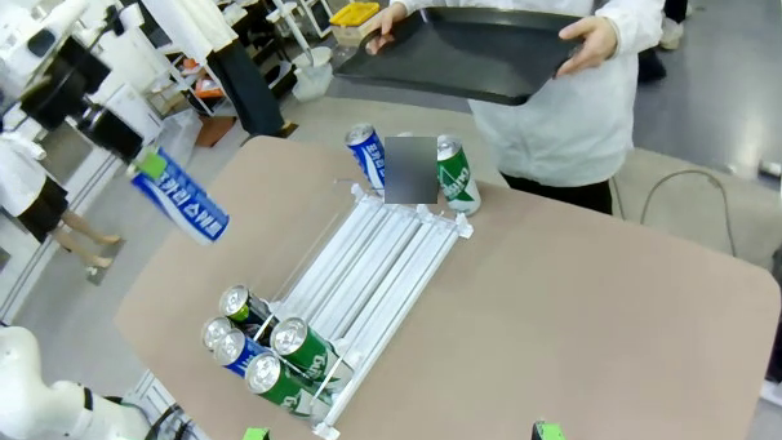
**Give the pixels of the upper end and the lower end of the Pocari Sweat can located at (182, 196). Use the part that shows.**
(145, 156) and (220, 236)

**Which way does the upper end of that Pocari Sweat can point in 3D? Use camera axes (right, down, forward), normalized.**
[-0.29, -0.58, -0.76]

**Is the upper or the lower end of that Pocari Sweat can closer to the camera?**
upper

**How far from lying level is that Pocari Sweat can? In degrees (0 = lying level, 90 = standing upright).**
84°

